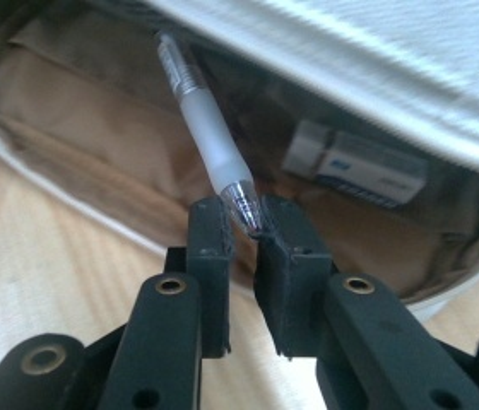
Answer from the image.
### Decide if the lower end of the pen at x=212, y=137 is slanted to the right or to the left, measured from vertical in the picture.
right

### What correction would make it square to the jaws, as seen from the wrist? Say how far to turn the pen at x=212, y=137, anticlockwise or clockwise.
turn it 27 degrees clockwise

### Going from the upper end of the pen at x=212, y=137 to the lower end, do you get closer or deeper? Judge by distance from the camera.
closer

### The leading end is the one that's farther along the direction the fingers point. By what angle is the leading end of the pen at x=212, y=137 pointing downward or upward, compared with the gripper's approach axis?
48 degrees up

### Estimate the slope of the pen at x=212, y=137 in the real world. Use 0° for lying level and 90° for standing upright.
1 degree

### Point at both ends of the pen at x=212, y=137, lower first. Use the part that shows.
x=257, y=235 and x=163, y=32

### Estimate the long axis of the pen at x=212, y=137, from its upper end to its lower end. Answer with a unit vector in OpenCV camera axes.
(0.39, 0.85, -0.37)

